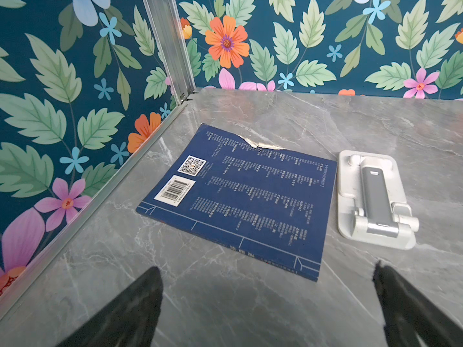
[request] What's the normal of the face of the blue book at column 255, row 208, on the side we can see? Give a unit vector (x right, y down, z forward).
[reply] x=-0.16, y=-0.68, z=-0.71
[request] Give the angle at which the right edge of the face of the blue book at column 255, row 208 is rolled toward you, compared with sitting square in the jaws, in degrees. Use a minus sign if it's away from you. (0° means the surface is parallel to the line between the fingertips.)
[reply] 2
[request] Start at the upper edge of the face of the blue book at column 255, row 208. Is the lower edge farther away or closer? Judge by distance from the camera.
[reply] Closer.
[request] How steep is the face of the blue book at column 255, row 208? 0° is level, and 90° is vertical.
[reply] 2 degrees.
